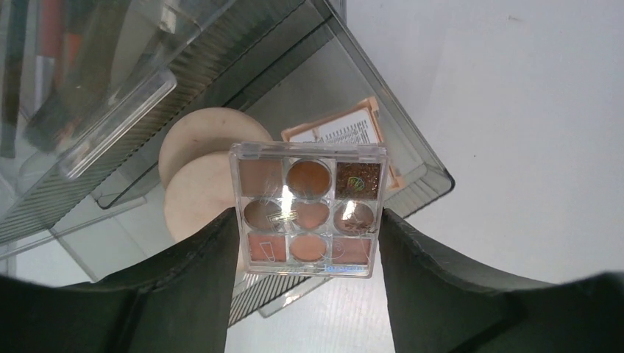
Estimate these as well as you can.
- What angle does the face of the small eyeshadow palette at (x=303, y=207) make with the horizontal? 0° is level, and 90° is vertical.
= 14°
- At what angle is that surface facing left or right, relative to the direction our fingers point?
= left by 1°
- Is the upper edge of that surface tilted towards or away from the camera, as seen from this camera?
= towards
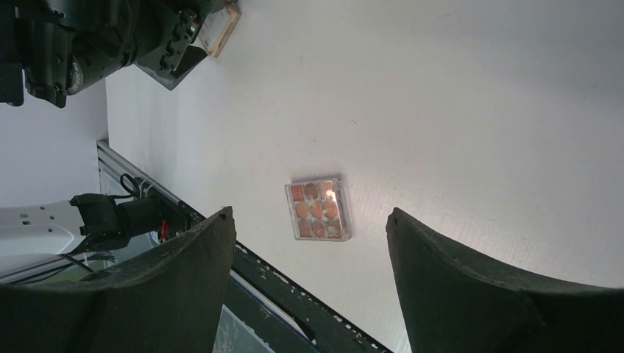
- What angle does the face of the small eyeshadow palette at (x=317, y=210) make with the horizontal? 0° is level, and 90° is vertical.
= 1°
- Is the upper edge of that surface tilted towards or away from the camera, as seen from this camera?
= towards
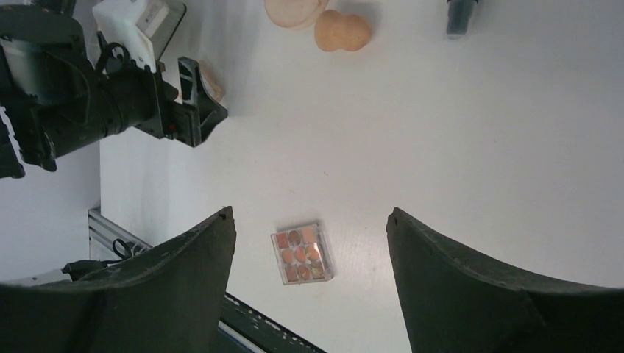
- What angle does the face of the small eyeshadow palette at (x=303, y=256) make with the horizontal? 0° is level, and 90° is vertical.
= 1°
